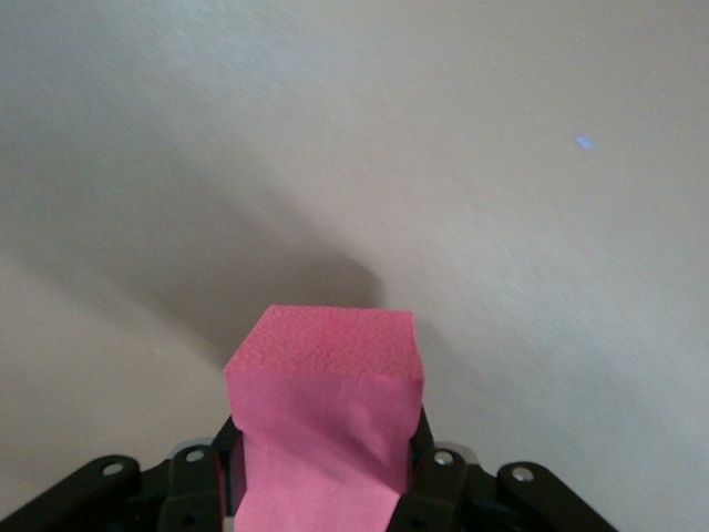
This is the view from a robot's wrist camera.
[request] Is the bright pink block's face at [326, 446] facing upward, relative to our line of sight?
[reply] nope
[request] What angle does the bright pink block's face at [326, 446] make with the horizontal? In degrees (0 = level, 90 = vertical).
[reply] 3 deg
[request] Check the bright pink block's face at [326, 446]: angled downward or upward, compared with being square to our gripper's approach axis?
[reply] downward
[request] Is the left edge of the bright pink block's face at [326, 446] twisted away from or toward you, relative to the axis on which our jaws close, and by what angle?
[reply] away from me by 3 deg
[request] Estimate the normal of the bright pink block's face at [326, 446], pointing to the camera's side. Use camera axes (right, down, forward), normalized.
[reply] [-0.06, 0.24, -0.97]
